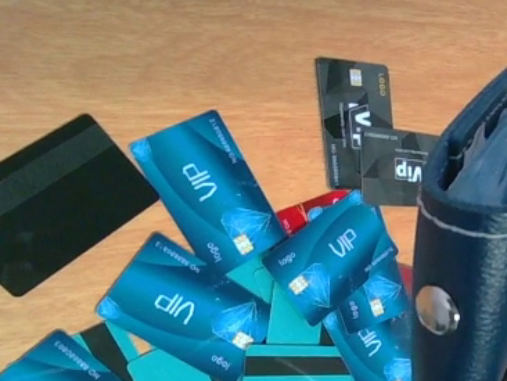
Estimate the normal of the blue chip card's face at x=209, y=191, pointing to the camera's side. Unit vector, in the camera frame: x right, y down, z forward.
(0.31, -0.11, -0.95)
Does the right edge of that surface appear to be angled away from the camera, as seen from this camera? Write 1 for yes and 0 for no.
1
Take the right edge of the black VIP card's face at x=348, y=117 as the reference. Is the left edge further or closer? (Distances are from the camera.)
closer
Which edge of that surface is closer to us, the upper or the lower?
the lower edge
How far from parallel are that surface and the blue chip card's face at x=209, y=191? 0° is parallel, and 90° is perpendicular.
1 deg
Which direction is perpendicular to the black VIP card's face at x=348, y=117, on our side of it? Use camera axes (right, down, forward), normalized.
(0.32, -0.11, -0.94)
